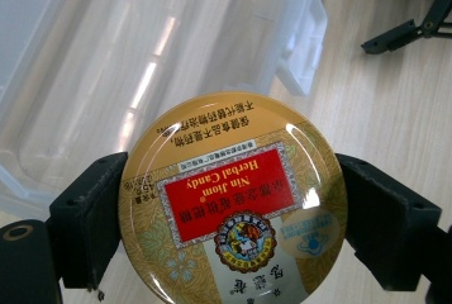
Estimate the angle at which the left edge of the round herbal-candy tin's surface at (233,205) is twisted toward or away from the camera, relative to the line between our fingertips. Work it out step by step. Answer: Normal (right, down, forward): [0.11, -0.07, -0.99]
Line between the fingertips: [1.00, 0.00, 0.08]
Result: Toward the camera by 2°.
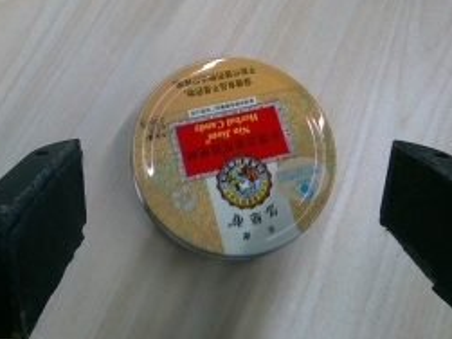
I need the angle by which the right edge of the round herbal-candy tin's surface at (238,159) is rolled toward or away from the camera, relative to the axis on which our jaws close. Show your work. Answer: Normal (right, down, forward): [0.14, -0.24, -0.96]
Line between the fingertips: [1.00, 0.00, 0.07]
Result: Away from the camera by 4°.
